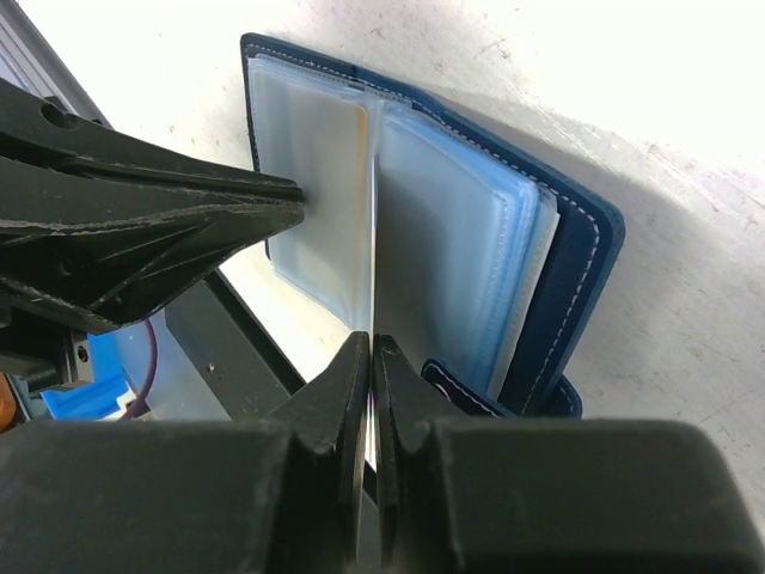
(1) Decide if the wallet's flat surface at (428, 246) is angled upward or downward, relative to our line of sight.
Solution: down
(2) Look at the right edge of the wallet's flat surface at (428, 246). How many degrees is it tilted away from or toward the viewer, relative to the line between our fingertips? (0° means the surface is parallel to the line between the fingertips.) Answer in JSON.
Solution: {"direction": "toward", "degrees": 57}
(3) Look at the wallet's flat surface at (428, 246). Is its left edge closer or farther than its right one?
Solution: farther
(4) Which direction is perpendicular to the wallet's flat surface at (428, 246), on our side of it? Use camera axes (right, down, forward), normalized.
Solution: x=-0.84, y=0.25, z=-0.48
